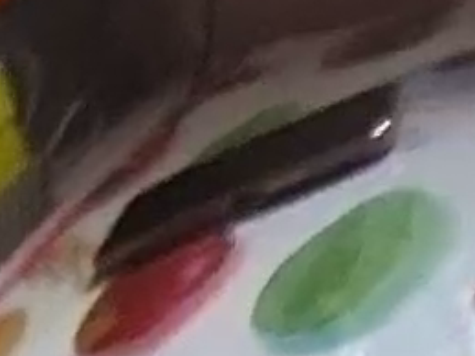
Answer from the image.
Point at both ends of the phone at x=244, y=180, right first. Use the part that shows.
x=405, y=114 and x=87, y=254
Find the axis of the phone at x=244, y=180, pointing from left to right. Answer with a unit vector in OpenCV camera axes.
[0.87, -0.32, -0.38]
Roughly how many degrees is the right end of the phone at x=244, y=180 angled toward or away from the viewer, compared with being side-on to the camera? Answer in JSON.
{"direction": "toward", "degrees": 22}
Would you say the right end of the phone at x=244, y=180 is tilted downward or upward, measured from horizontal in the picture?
Up.
